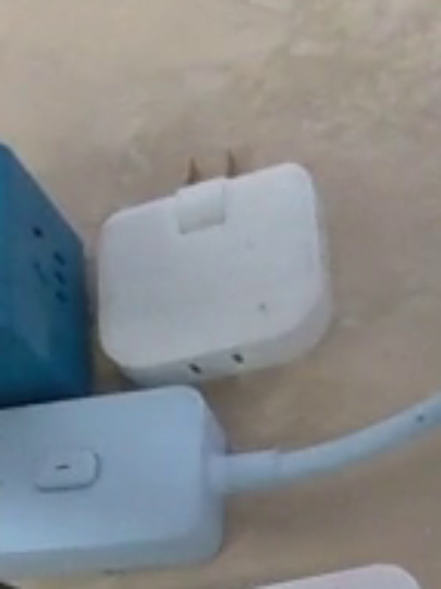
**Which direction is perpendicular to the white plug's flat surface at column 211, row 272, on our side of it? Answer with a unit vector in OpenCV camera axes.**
x=-0.31, y=-0.47, z=-0.82

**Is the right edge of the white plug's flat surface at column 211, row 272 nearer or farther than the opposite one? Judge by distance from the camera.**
Nearer.

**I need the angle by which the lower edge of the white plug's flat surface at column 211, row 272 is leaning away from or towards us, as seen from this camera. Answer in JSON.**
{"direction": "towards", "degrees": 31}

